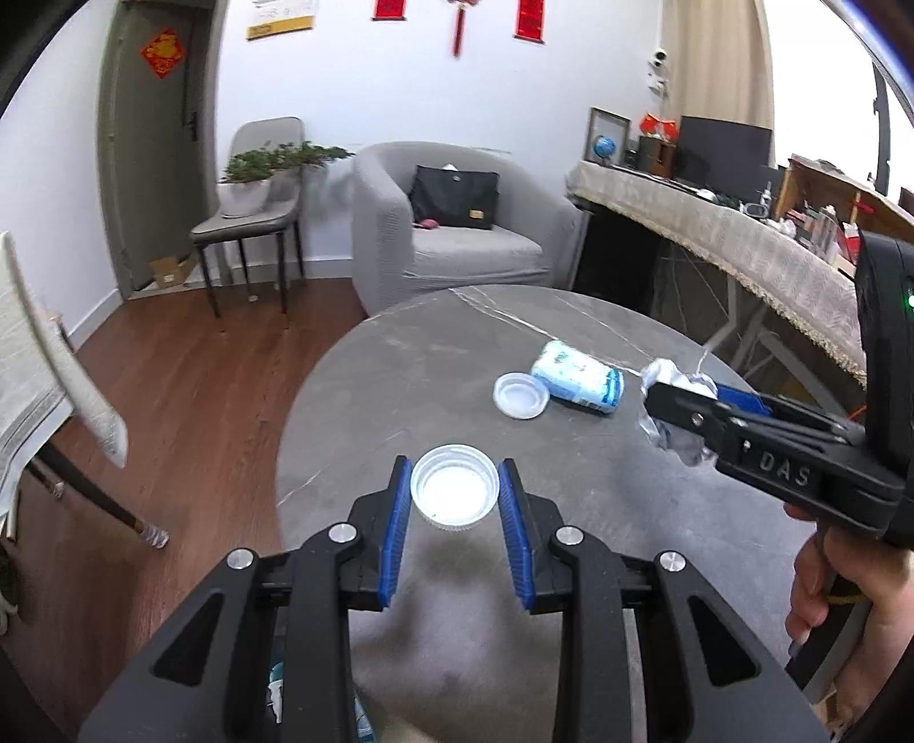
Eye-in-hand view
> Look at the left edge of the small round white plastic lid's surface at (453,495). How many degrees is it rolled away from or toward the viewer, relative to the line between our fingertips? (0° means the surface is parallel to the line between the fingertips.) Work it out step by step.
Normal (right, down, forward): x=0.12, y=-0.61, z=-0.79
Line between the fingertips: x=1.00, y=0.01, z=0.02
Result: Toward the viewer by 5 degrees
